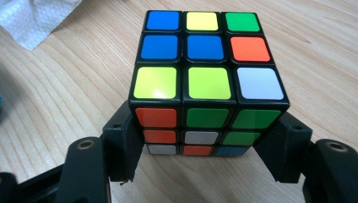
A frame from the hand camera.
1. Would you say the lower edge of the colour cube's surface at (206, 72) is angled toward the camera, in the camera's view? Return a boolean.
true
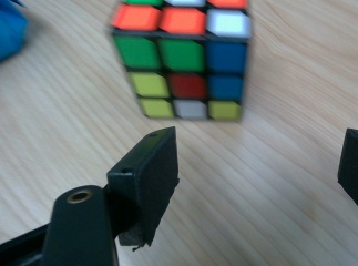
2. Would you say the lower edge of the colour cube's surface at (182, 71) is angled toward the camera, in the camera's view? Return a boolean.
false
